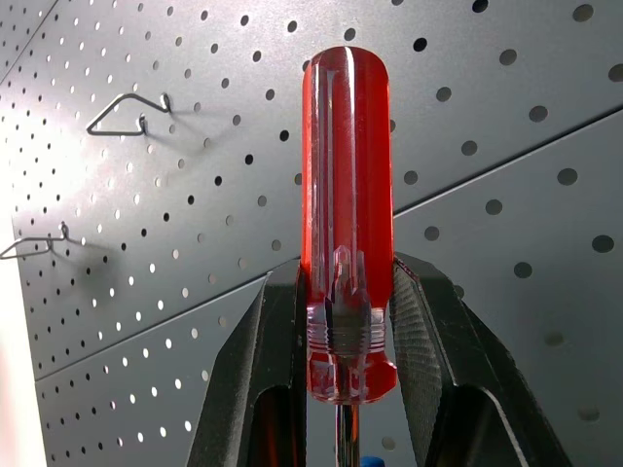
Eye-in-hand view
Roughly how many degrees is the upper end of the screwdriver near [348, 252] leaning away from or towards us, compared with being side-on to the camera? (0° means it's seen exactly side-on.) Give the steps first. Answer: Ends: upper [350, 46]; lower [345, 466]
Axis, lower to upper (right, down, forward): (0.02, -1.00, 0.06)
Result: away by 1 degree
